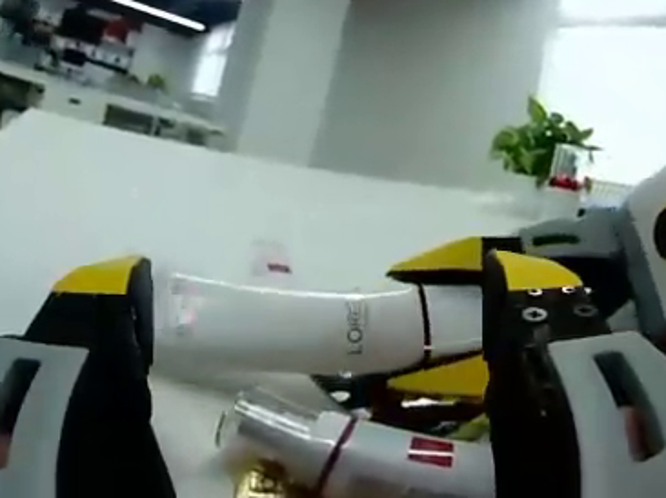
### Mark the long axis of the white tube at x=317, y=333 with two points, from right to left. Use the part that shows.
x=483, y=317 and x=151, y=319

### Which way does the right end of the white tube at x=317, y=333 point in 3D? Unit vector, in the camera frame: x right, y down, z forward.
x=1.00, y=0.00, z=0.09

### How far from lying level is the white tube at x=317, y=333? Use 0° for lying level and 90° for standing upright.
12°

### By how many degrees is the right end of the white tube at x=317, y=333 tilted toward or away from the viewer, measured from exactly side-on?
4° away from the viewer

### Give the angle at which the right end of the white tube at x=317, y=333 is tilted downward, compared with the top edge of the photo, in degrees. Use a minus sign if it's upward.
0

